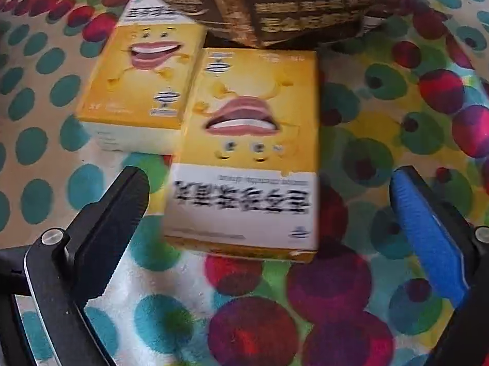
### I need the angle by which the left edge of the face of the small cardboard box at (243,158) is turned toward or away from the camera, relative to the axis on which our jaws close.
Away by 2 deg

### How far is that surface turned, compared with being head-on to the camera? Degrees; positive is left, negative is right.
6

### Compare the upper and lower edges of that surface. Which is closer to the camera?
Lower

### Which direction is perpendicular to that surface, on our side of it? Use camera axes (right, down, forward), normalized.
(-0.09, -0.35, -0.93)

